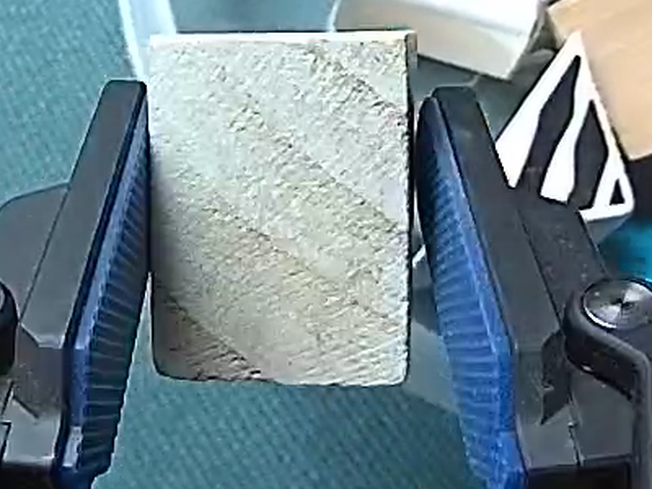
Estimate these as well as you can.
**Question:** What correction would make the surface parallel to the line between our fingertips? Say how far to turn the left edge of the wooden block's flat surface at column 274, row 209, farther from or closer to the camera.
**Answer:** turn it 9 deg closer to the camera

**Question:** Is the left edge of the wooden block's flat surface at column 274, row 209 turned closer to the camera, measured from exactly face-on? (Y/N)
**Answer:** N

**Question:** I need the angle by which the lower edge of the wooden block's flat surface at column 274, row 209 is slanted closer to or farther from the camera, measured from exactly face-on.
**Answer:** 4 deg farther

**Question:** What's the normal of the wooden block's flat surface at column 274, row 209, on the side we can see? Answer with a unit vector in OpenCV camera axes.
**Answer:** [-0.10, 0.11, -0.99]

